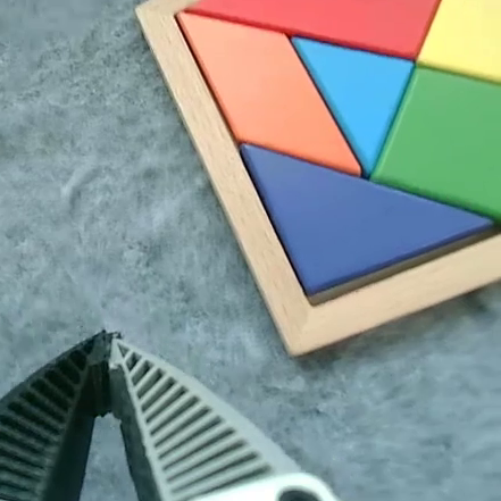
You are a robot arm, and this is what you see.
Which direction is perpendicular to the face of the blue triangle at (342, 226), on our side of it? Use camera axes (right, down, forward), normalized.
x=-0.03, y=-0.24, z=-0.97
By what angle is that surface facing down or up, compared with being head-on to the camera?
16 deg up
